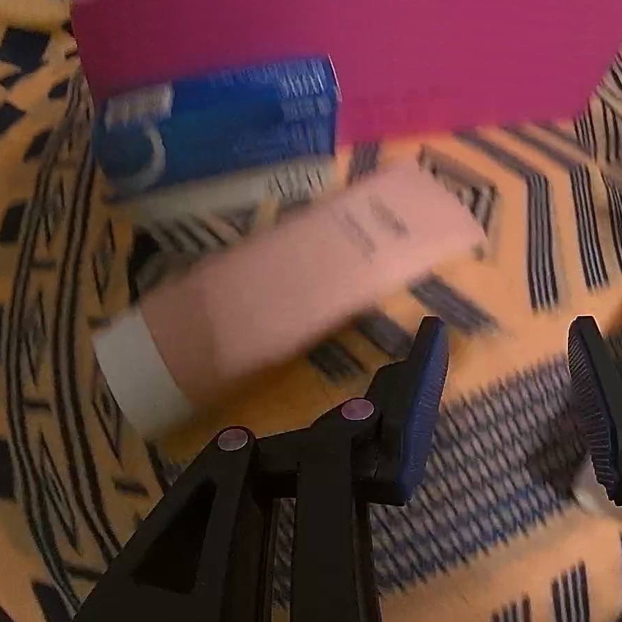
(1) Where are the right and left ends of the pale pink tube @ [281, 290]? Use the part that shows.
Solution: [459, 187] and [114, 397]
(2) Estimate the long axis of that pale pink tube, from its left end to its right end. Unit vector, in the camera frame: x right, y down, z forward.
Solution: [0.81, -0.52, 0.28]
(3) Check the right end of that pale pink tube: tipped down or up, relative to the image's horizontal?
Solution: up
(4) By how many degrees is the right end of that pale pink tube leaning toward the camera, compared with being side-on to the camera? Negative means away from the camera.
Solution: -19
